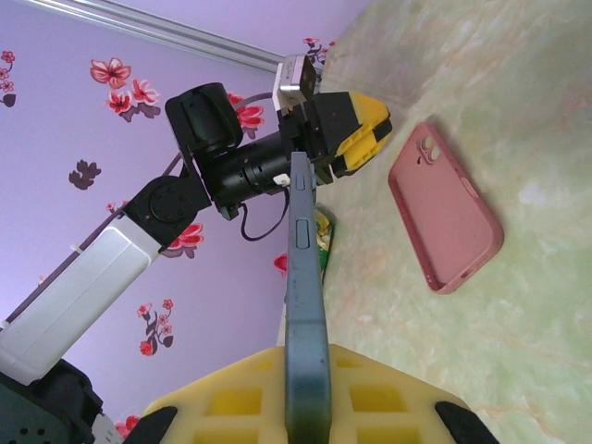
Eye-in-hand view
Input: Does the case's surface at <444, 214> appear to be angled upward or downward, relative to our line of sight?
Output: upward
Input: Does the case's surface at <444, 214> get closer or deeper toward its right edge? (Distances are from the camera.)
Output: closer
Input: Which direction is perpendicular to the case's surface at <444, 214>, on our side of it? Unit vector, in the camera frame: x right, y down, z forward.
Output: x=-0.94, y=-0.18, z=-0.30
